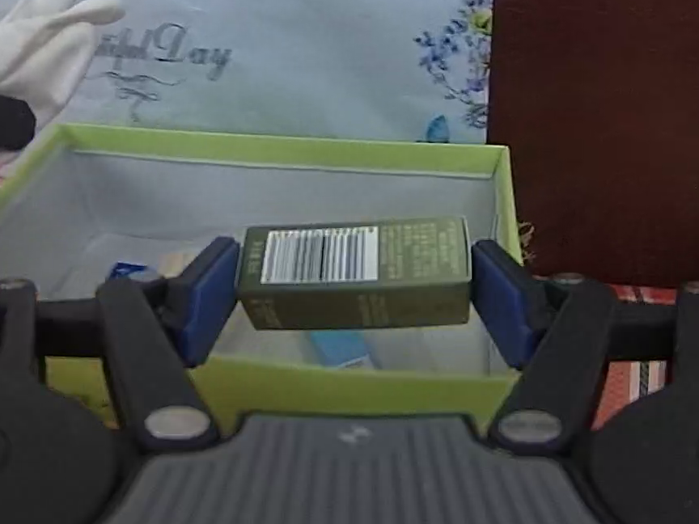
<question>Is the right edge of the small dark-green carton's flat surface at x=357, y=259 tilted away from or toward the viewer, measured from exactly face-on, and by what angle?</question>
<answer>toward by 7 deg</answer>
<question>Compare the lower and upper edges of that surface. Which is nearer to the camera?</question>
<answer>lower</answer>
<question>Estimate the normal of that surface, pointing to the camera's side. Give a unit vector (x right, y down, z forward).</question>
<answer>[-0.11, -0.61, -0.79]</answer>
